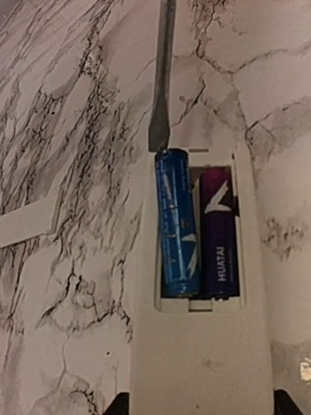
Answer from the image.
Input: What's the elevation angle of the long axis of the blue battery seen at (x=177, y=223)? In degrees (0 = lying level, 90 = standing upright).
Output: 11 degrees
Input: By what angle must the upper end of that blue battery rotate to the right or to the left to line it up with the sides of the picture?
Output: turn it right by 6 degrees
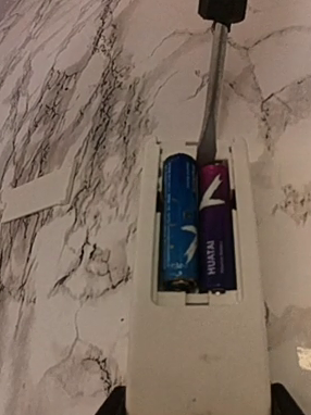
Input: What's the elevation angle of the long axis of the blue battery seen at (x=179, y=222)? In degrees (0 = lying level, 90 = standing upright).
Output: 2 degrees
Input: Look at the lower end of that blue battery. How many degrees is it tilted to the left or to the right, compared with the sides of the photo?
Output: left by 1 degree
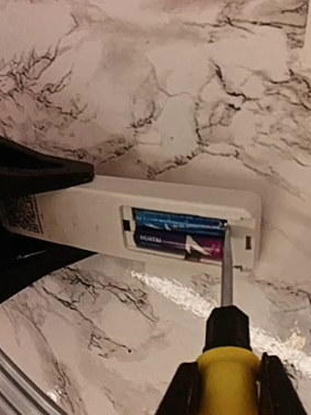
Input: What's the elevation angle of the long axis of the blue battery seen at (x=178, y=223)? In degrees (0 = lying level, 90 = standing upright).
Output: 9 degrees
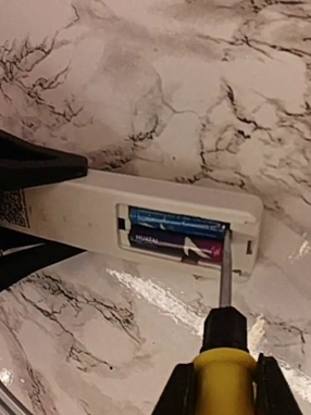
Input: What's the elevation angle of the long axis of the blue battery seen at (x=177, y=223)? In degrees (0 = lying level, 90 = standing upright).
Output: 11 degrees
